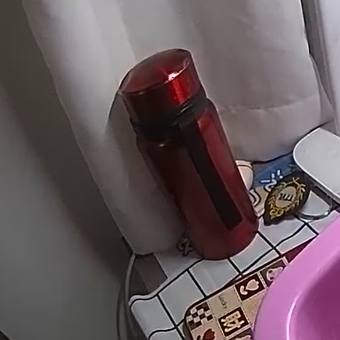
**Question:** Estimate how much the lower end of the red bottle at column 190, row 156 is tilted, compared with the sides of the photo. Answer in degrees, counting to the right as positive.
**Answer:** 23

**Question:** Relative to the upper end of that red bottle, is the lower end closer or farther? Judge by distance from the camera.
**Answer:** Farther.

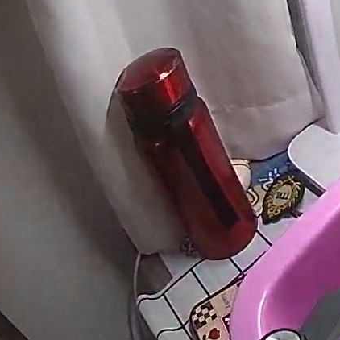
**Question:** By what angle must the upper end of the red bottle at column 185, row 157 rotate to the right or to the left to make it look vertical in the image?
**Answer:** Turn it to the right by 25°.

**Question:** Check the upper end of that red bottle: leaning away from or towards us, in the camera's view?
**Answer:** Towards us.

